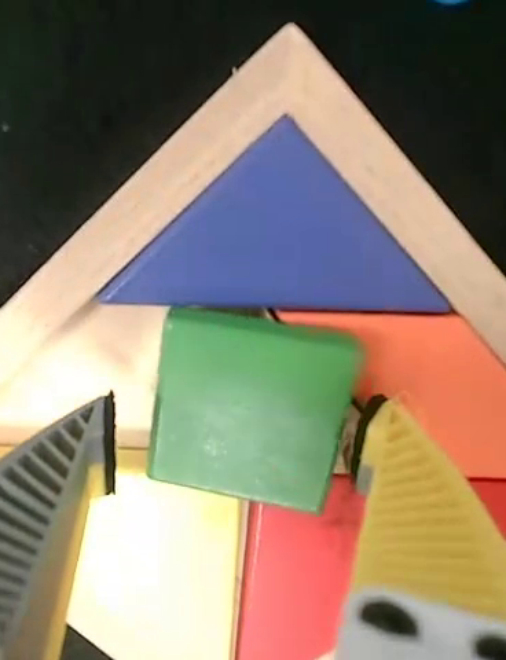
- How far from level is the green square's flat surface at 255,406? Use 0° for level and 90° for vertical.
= 2°
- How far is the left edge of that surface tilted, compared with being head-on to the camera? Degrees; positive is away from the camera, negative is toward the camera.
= -2
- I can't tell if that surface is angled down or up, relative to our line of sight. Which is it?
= Down
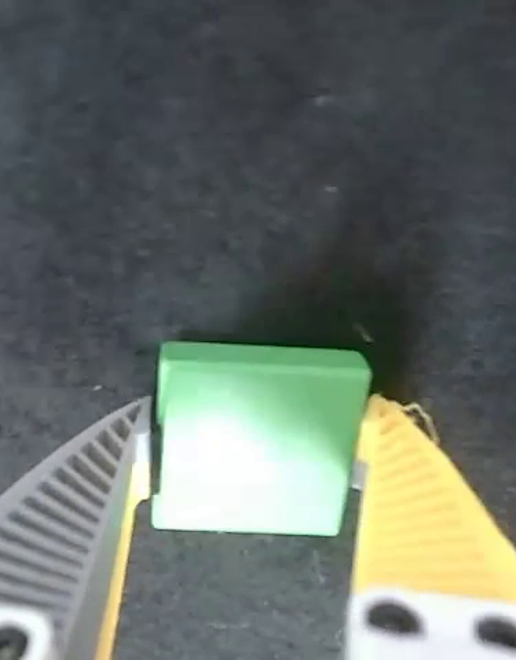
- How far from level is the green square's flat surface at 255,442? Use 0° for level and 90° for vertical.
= 7°
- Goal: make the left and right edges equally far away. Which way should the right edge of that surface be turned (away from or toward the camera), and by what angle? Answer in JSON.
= {"turn": "toward", "degrees": 2}
